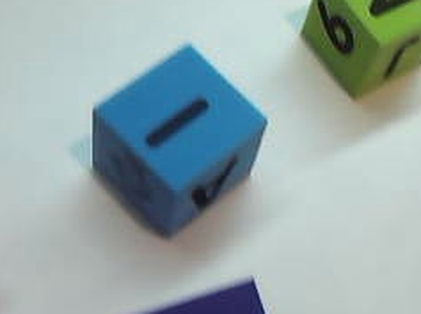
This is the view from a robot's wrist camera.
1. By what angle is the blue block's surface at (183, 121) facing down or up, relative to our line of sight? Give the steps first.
Normal (right, down, forward): (0.11, -0.44, -0.89)
Result: 29° up
